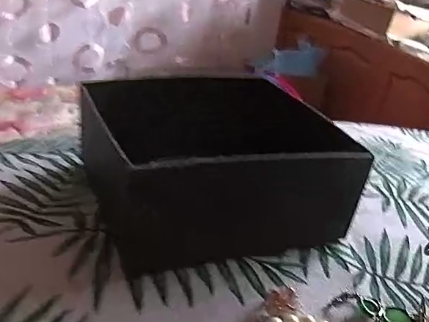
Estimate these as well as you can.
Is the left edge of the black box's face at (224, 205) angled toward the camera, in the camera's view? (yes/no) Yes
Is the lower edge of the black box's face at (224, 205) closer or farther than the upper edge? Farther
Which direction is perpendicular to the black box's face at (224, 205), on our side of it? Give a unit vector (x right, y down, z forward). (0.39, 0.46, -0.80)
